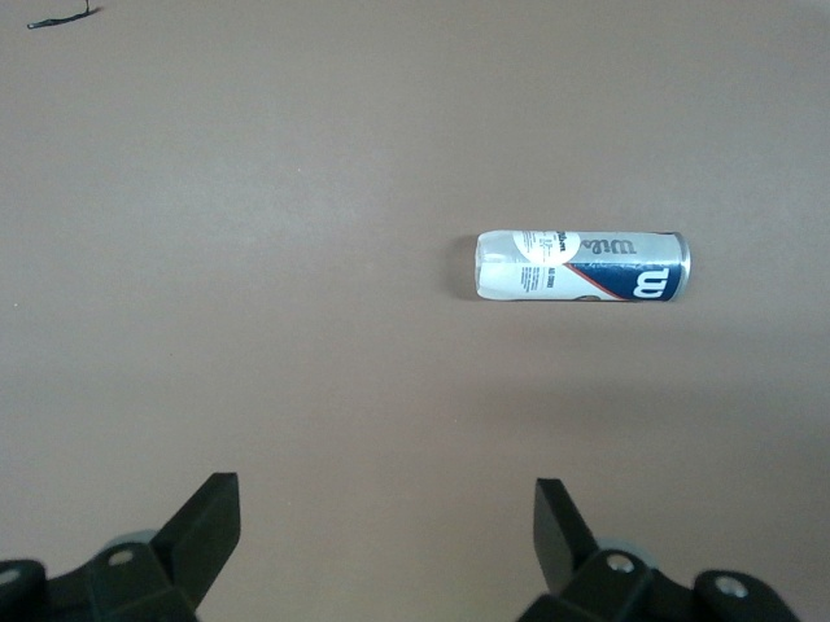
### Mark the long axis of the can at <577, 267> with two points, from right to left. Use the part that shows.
<690, 266> and <476, 268>

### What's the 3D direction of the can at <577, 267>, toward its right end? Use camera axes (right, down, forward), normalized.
(1.00, -0.01, -0.04)

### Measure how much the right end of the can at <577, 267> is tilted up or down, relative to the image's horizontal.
0 deg

